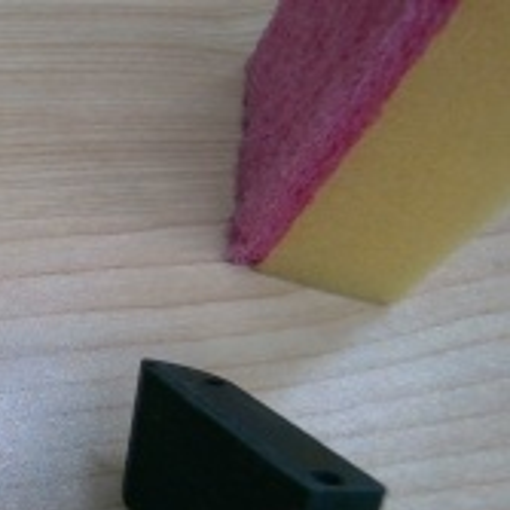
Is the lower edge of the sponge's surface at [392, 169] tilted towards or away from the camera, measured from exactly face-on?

away

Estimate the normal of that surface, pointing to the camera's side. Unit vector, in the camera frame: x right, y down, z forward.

x=-0.04, y=0.72, z=-0.69

